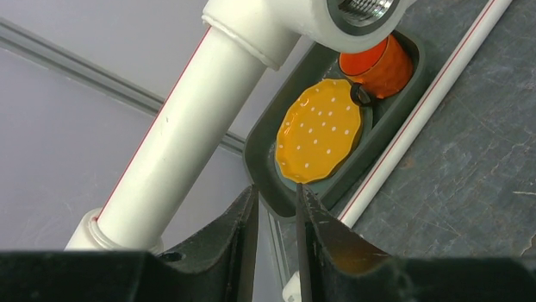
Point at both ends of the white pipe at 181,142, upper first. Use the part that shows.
241,45 and 117,248
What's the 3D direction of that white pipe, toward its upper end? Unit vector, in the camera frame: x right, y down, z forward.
(0.54, -0.83, -0.13)
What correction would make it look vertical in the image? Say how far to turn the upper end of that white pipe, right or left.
Turn it left by 31°
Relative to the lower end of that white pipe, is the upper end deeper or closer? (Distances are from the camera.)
Closer
